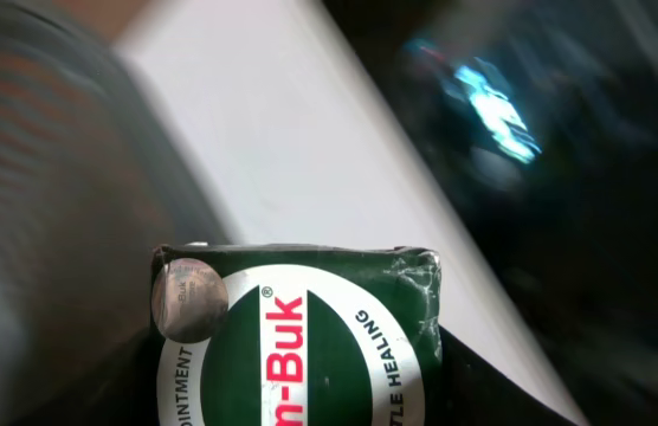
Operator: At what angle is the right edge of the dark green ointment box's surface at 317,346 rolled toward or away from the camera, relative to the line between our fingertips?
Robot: Toward by 6°.
